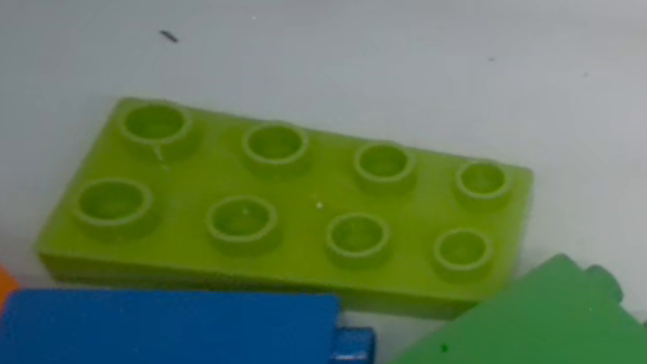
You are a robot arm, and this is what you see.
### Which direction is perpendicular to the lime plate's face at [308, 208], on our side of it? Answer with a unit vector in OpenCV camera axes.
[-0.08, -0.58, -0.81]

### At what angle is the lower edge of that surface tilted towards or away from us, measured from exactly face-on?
34° towards us

